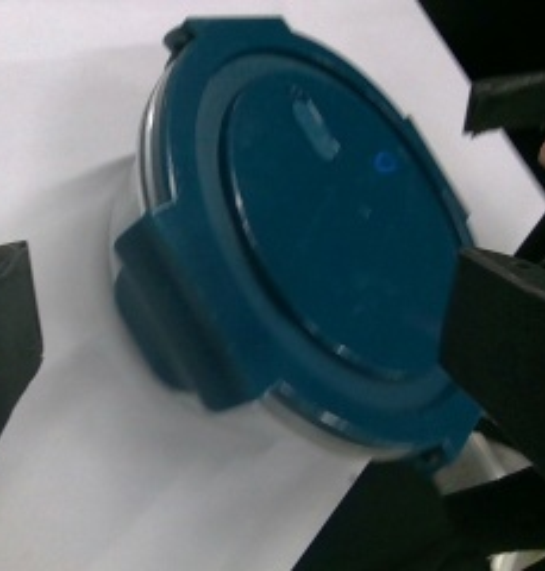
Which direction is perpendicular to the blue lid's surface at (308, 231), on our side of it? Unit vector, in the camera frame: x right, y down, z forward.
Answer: x=0.64, y=-0.35, z=-0.69
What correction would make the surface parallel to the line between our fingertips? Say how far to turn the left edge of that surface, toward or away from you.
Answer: turn it 33° away from me
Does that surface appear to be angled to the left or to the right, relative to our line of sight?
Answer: right
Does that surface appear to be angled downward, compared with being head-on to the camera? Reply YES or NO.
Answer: NO
